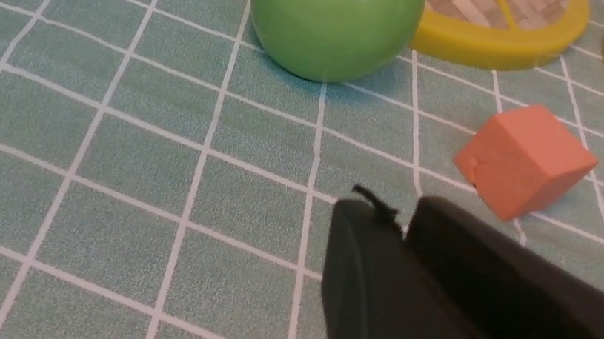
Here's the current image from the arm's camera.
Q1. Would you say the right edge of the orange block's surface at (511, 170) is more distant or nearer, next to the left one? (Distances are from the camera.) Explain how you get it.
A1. Normal (right, down, forward): [-0.75, 0.22, -0.62]
Result: Nearer

